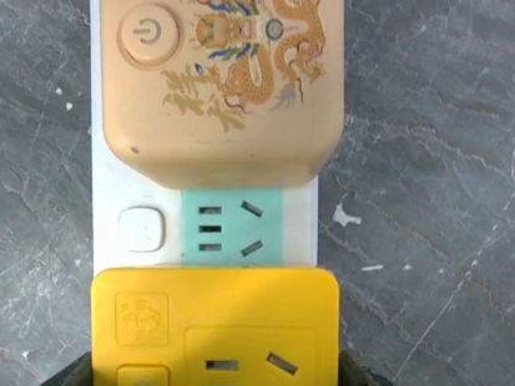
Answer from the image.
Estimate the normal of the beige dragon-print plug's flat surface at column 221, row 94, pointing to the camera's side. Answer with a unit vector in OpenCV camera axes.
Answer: [-0.02, -0.10, -0.99]
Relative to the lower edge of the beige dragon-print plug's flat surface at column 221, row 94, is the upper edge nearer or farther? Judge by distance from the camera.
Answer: Farther
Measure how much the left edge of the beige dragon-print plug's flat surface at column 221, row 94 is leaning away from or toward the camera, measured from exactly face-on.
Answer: 5 degrees away
